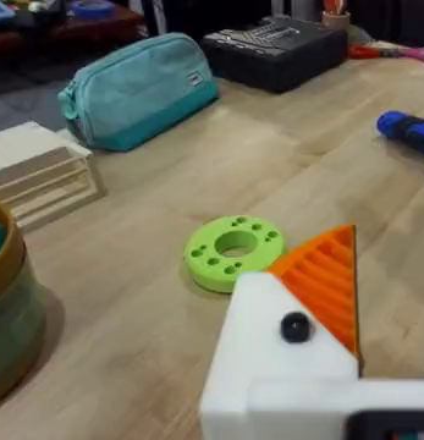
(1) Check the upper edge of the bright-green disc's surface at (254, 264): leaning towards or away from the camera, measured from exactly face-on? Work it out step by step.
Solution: Normal (right, down, forward): x=-0.13, y=-0.79, z=-0.60
Result: Away from the camera.
